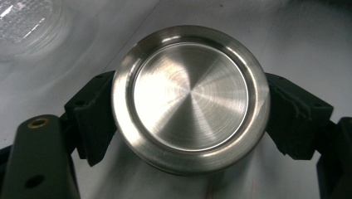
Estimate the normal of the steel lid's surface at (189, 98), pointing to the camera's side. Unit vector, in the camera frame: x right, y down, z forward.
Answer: x=0.00, y=-0.27, z=-0.96
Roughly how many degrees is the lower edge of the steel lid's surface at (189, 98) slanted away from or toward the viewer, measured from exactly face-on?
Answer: Toward the viewer by 16°.
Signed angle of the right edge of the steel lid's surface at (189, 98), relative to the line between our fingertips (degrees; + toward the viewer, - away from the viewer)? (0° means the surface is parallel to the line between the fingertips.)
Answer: 0
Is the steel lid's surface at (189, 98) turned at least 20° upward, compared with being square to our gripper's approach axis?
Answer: Yes.
